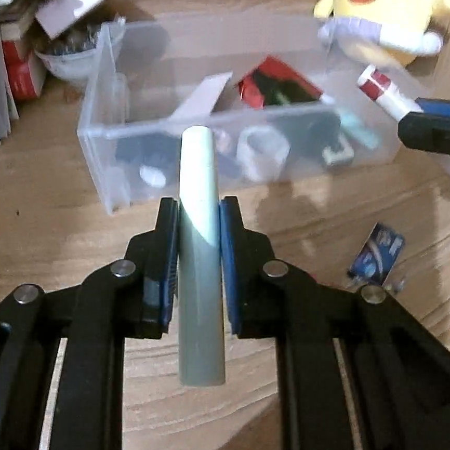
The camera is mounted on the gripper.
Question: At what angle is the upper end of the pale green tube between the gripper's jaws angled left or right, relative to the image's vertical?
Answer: Left by 1 degree

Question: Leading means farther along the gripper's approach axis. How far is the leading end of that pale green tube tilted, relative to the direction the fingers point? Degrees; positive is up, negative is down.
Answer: 40

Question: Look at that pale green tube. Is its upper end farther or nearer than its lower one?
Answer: Farther

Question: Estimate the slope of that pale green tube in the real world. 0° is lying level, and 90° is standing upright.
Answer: 15 degrees

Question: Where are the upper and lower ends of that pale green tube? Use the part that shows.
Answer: (197, 126) and (202, 386)

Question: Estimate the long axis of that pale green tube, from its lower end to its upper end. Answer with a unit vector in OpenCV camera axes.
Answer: x=-0.05, y=-0.95, z=0.30

